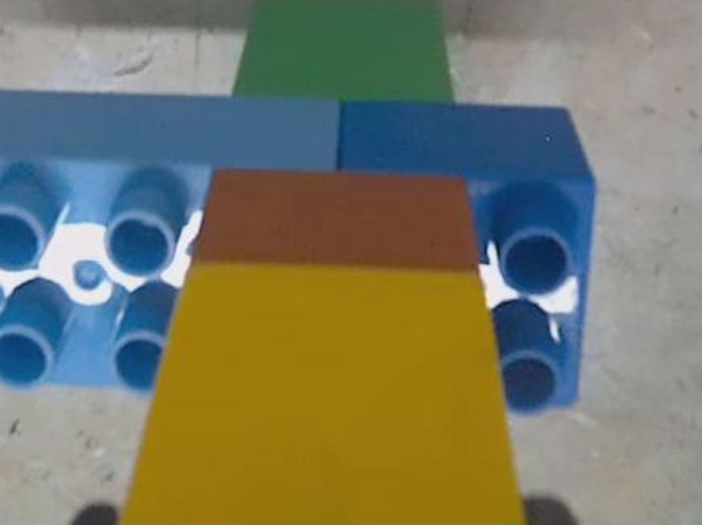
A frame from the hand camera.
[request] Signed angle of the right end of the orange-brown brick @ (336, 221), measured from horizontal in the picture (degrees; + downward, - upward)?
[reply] 3
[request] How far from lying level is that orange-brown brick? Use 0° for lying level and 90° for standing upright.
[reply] 2°
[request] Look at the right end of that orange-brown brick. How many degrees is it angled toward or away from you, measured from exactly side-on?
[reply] Toward me by 4°
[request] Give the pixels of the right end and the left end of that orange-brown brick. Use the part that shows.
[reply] (478, 227) and (194, 214)
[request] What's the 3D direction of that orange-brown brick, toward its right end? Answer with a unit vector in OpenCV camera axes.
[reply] x=1.00, y=0.04, z=-0.05
